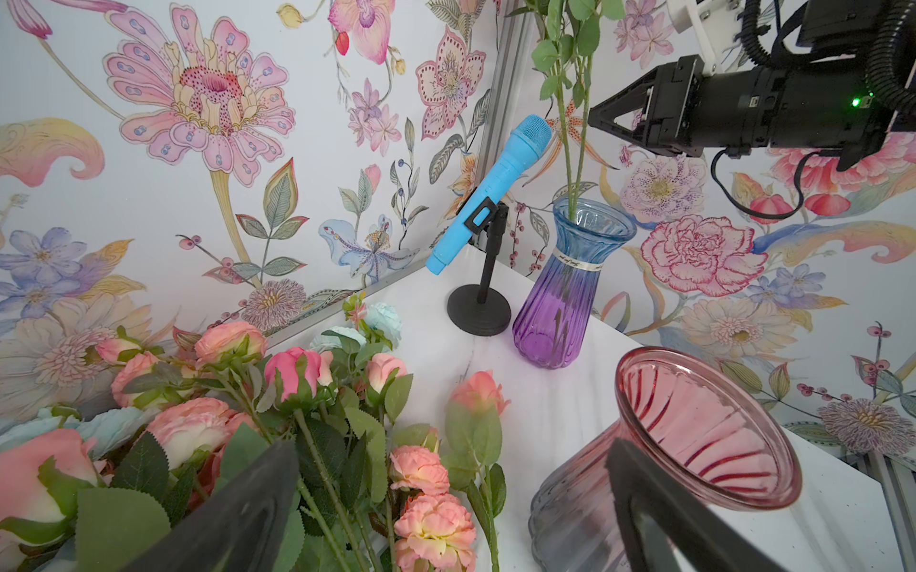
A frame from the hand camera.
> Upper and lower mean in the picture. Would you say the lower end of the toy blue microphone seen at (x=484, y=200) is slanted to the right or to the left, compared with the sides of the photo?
Left.
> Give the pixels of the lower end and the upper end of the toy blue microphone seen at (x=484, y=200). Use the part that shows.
(x=431, y=271) and (x=543, y=119)
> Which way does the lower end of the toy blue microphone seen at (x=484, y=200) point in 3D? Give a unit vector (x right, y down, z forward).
[-0.62, 0.75, 0.24]
